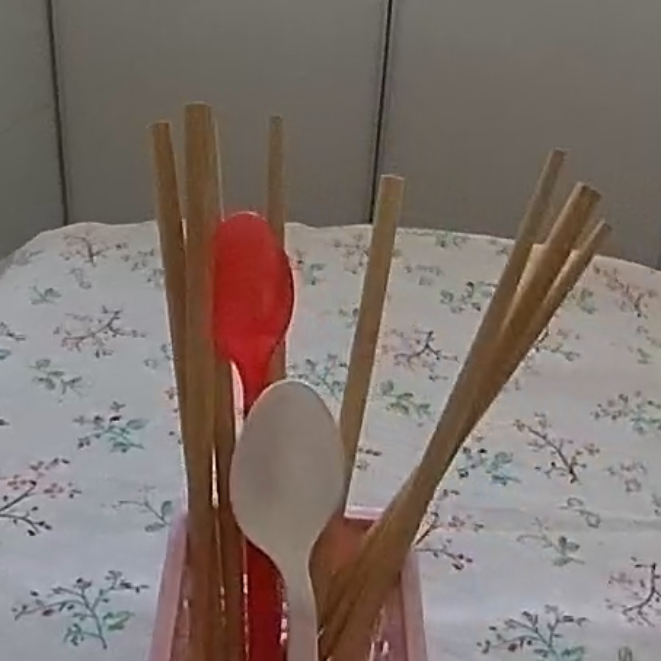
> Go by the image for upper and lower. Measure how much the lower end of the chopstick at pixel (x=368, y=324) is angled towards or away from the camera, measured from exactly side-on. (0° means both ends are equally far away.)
towards by 5 deg
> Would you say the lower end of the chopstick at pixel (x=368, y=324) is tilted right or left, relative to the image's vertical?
left
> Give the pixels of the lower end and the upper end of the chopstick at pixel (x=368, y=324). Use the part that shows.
(x=340, y=474) and (x=392, y=175)
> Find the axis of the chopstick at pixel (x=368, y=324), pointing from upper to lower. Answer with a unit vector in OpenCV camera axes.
(-0.18, 0.98, -0.08)
